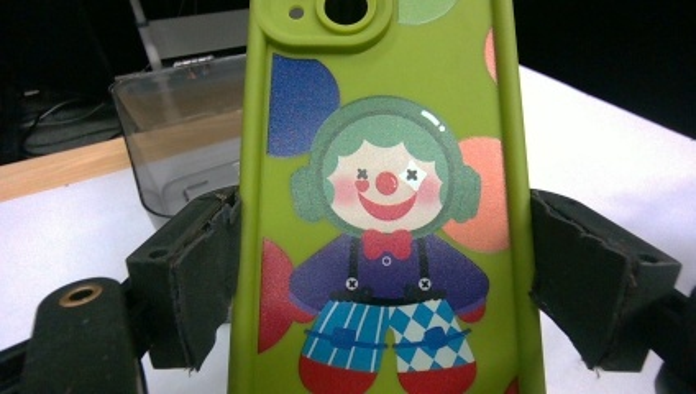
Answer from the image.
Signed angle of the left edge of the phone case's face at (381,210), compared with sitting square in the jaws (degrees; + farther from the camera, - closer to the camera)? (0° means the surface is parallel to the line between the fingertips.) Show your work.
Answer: Normal (right, down, forward): (0.01, -0.18, -0.98)
Line between the fingertips: (1.00, 0.00, 0.00)
Result: -1
